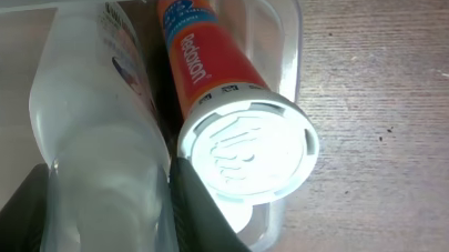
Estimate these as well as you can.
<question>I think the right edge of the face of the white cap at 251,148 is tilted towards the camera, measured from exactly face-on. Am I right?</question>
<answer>No</answer>
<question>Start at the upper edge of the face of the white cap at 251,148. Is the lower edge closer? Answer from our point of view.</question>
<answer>No</answer>
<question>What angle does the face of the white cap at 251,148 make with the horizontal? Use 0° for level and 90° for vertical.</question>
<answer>7 degrees</answer>
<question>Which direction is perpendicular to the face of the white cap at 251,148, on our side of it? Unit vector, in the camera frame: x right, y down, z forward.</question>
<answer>(0.30, 0.51, -0.80)</answer>
